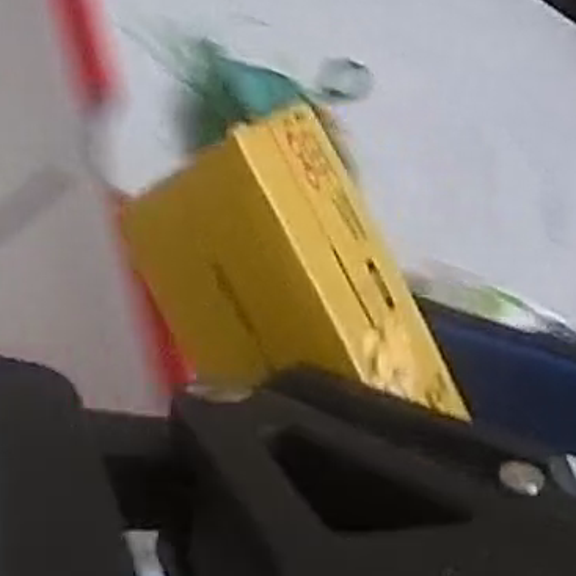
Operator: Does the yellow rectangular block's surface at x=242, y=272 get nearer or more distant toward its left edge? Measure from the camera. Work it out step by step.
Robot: Normal (right, down, forward): x=-0.44, y=0.28, z=-0.85
Result: More distant.
